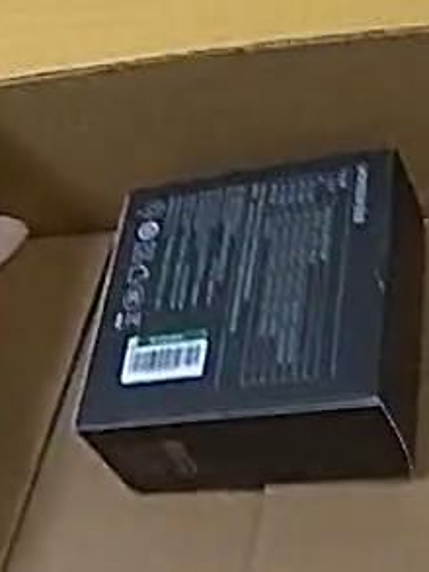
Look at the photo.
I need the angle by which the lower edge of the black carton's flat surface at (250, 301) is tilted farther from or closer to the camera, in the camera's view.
36° closer to the camera
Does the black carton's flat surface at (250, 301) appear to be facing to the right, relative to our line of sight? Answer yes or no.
no
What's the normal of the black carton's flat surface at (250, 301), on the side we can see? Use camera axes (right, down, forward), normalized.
(-0.38, -0.56, -0.74)
